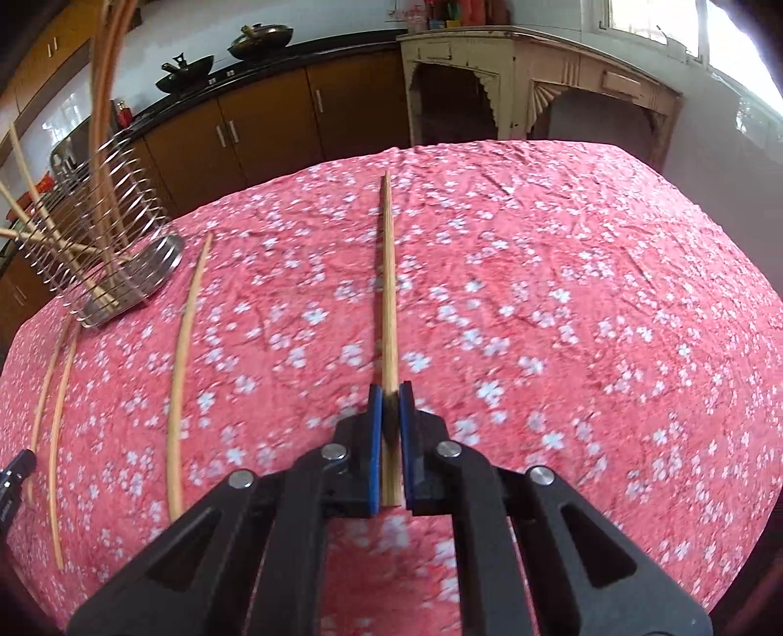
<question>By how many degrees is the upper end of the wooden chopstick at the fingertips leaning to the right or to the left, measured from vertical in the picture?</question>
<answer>to the left by 1 degree</answer>
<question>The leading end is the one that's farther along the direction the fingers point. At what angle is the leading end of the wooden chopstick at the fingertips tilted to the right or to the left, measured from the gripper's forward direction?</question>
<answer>to the left by 1 degree</answer>
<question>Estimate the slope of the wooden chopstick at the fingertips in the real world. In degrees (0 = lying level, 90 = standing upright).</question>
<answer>2 degrees</answer>
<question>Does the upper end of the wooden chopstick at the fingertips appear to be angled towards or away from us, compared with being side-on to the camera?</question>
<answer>away from us</answer>
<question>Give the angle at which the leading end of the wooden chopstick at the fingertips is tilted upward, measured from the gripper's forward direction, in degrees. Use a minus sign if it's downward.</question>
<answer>35</answer>
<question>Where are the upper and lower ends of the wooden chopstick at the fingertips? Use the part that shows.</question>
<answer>x=387, y=171 and x=393, y=506</answer>
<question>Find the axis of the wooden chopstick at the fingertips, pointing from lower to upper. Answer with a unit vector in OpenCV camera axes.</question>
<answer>[-0.02, -0.76, 0.65]</answer>
